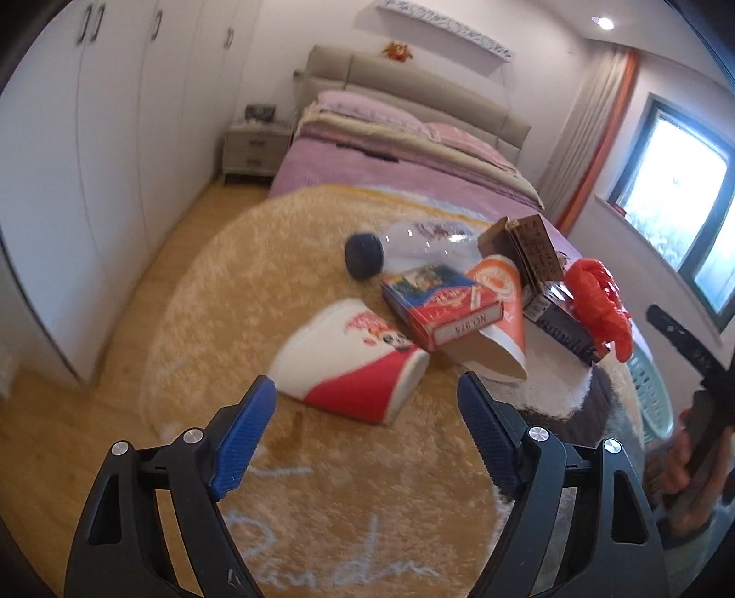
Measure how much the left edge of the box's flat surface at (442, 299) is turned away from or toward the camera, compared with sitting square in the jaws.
Away from the camera by 12°.
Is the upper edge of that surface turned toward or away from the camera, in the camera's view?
Away from the camera.
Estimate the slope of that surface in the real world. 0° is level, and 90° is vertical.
30°.
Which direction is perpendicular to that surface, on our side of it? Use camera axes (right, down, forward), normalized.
x=-0.19, y=-0.83, z=-0.53
